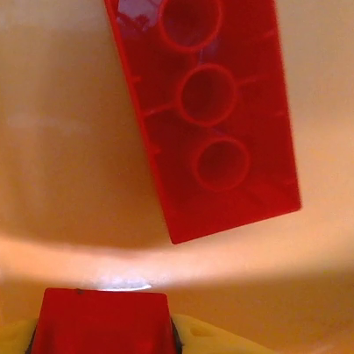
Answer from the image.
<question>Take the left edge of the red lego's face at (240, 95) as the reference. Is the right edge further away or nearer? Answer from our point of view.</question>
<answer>Further away</answer>
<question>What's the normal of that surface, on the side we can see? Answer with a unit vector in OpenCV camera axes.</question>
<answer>[0.15, 0.28, -0.95]</answer>
